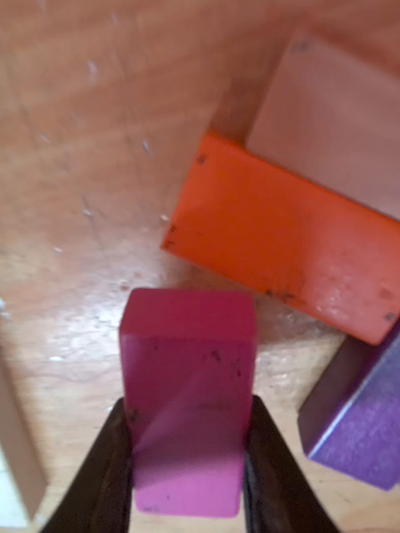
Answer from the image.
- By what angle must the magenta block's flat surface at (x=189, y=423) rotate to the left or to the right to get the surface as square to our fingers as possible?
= turn it right by 3 degrees
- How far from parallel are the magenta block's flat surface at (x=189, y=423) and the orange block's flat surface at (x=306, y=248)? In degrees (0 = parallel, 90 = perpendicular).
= 3 degrees
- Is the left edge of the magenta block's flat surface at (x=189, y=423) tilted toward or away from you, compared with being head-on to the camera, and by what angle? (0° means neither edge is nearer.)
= away by 6 degrees
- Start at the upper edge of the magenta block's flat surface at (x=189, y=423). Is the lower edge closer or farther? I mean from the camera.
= farther
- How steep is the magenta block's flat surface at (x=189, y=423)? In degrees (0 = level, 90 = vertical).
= 3 degrees
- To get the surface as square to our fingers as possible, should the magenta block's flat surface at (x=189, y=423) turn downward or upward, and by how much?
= turn it down by 6 degrees
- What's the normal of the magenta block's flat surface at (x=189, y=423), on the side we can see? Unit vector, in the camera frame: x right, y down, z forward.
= [-0.04, 0.46, -0.89]
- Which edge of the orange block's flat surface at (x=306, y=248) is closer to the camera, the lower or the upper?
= upper
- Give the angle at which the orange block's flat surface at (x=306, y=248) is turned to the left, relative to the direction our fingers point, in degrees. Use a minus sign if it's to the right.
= 6
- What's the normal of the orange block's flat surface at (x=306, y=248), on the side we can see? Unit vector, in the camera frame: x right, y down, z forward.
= [-0.08, 0.43, -0.90]
